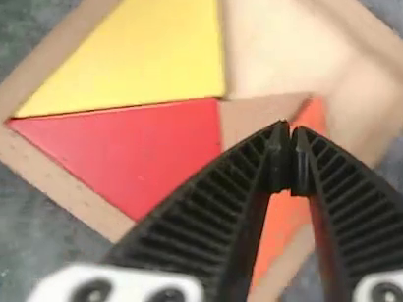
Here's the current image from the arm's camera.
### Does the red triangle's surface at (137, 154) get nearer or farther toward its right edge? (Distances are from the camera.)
Nearer

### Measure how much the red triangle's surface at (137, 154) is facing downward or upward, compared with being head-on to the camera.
Downward by 5°

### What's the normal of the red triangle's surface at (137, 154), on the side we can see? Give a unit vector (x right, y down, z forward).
x=-0.08, y=0.08, z=-0.99

